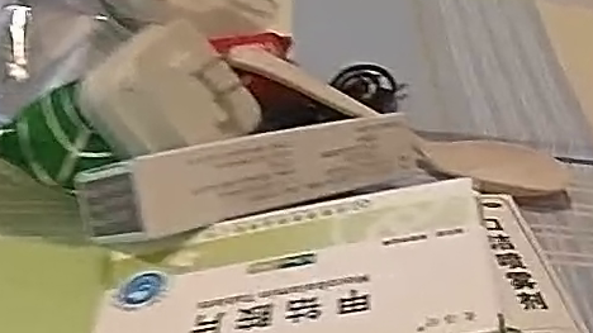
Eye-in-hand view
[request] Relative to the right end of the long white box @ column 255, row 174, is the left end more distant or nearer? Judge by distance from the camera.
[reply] Nearer.
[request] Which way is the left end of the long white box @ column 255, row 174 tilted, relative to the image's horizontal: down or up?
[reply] Down.
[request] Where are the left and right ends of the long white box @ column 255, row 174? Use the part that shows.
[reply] column 81, row 219 and column 430, row 136
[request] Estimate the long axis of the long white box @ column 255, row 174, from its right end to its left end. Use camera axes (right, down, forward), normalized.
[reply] x=-0.87, y=0.20, z=-0.46
